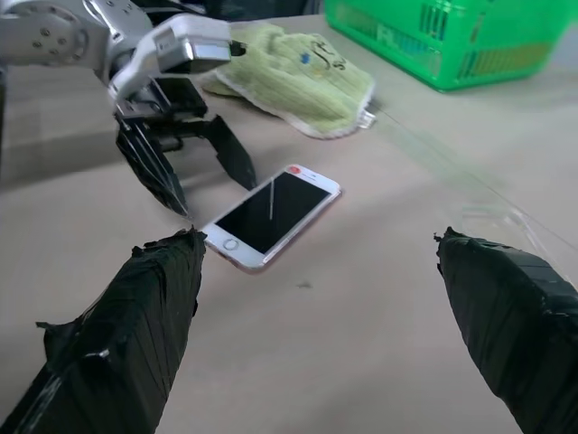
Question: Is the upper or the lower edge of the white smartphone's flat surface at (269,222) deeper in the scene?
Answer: the upper edge

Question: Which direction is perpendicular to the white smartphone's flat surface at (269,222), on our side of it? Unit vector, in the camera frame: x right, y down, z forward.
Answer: (0.05, -0.71, -0.70)

